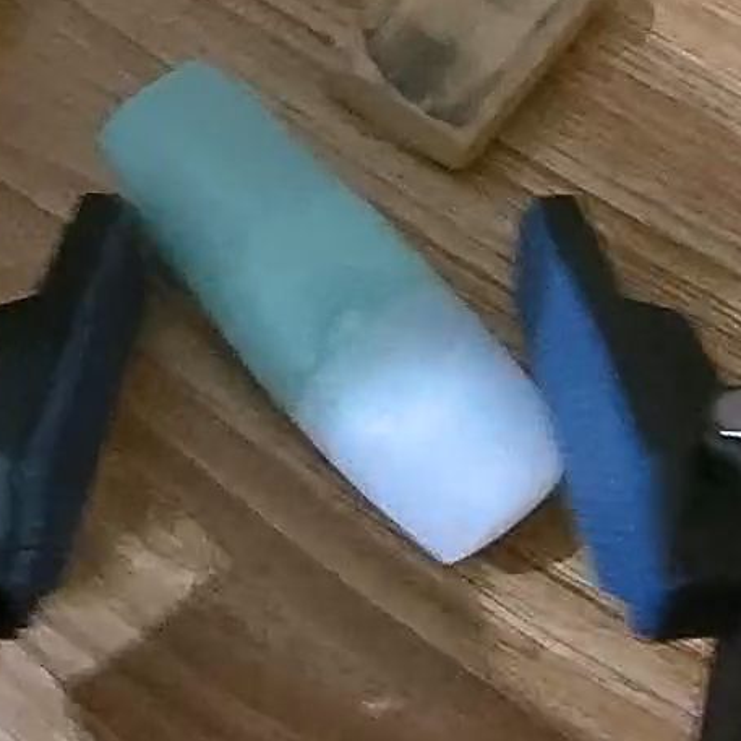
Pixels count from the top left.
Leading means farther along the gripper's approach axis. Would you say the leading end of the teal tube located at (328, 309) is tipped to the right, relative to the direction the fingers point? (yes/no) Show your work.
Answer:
Ends: upper (147, 82); lower (516, 526)
Axis, lower to upper (right, down, forward): [-0.62, -0.75, 0.23]
Fingers: [-0.05, -0.61, 0.79]
Result: no
